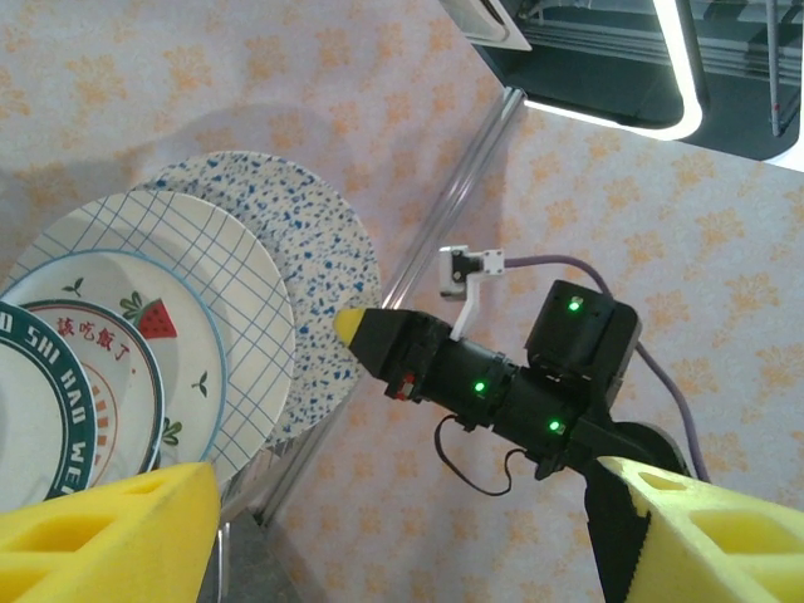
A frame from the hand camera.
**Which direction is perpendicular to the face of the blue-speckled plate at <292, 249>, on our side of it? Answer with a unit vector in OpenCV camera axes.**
(0.07, -0.04, -1.00)

